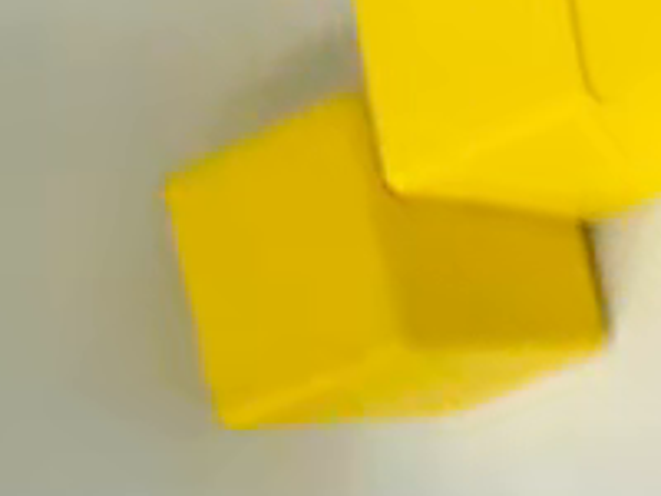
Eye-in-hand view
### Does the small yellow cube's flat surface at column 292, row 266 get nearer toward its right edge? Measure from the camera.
yes

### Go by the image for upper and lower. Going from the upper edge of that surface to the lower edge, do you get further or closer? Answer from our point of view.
closer

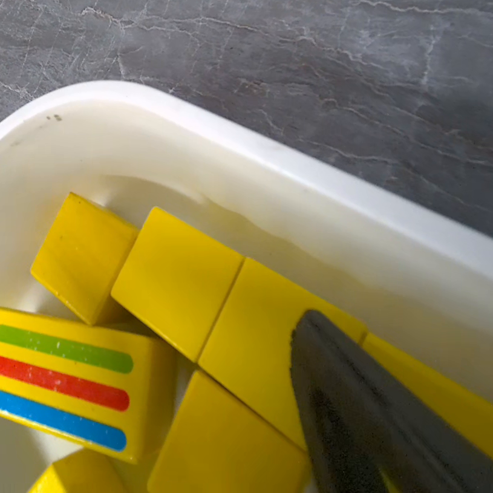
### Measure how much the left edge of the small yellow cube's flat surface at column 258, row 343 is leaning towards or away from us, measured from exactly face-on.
7 degrees away from us

